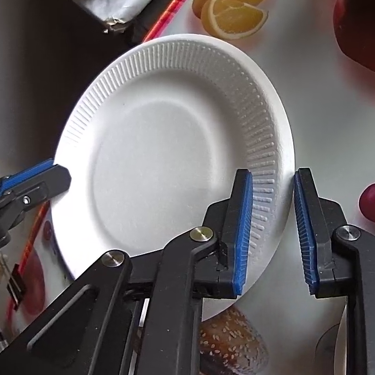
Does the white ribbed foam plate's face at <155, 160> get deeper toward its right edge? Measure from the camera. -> No
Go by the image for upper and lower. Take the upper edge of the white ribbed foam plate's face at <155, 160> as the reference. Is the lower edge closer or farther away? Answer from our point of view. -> Closer
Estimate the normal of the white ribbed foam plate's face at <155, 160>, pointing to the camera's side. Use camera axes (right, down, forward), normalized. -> [-0.53, -0.12, -0.84]
